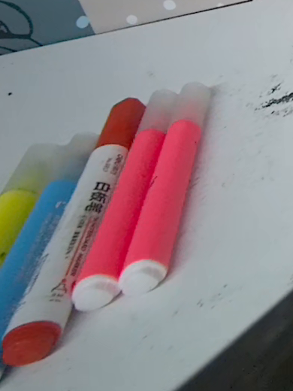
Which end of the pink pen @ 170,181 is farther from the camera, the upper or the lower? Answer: upper
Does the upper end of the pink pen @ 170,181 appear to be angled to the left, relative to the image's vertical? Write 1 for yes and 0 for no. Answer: 0
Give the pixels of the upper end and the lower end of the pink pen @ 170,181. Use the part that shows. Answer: 200,83 and 137,294
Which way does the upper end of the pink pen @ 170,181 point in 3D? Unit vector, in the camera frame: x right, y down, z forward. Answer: [0.11, -0.66, 0.74]
